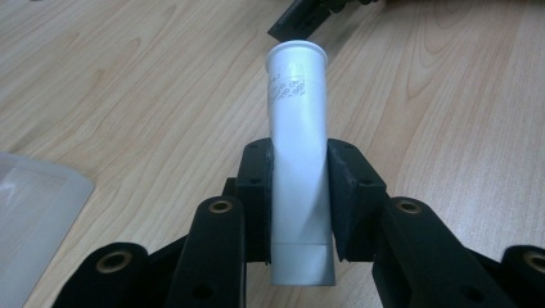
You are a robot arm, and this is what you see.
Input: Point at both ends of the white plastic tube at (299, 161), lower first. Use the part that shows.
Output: (299, 285) and (300, 41)
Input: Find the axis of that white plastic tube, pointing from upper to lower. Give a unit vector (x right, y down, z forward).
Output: [-0.03, 0.96, -0.27]
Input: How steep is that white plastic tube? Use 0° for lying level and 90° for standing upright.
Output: 14°
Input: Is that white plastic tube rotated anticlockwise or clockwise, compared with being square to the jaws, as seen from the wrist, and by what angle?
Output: 2° clockwise
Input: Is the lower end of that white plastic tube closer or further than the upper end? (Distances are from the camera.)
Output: Closer
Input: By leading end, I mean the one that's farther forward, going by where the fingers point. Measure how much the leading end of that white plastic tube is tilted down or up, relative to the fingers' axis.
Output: 56° up
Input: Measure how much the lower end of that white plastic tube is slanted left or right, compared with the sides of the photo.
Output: 0°
